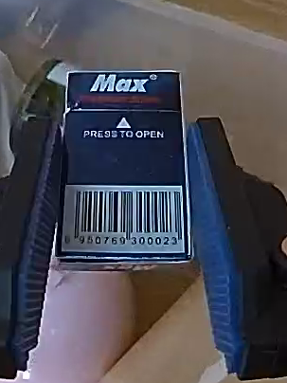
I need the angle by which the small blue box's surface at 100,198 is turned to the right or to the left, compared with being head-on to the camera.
to the left by 5°
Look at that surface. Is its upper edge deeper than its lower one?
yes
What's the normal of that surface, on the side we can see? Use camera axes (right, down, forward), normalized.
[-0.01, -0.40, -0.92]
